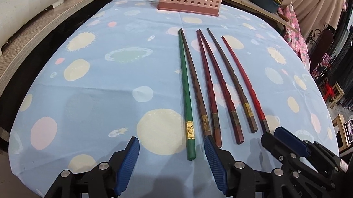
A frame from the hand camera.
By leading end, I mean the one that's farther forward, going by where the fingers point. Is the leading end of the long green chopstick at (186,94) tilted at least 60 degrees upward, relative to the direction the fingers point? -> no
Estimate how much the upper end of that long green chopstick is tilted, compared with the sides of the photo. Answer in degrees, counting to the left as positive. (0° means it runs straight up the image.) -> 5
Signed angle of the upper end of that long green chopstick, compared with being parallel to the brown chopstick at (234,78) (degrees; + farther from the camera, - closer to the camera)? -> 2
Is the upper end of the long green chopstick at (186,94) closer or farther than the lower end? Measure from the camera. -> farther
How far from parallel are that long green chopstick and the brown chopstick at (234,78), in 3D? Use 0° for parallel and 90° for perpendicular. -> 4 degrees
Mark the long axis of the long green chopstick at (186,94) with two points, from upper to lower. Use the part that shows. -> (179,29) and (191,160)
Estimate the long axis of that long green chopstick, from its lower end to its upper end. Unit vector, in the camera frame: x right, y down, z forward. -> [-0.03, -0.81, 0.58]
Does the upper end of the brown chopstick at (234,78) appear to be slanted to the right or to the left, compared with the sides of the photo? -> to the left
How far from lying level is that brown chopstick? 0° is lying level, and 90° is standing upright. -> 0 degrees
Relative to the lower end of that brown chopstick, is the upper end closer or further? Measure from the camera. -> further
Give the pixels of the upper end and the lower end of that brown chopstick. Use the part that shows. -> (207,28) and (255,132)
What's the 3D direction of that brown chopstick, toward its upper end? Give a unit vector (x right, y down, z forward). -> [-0.10, -0.82, 0.56]
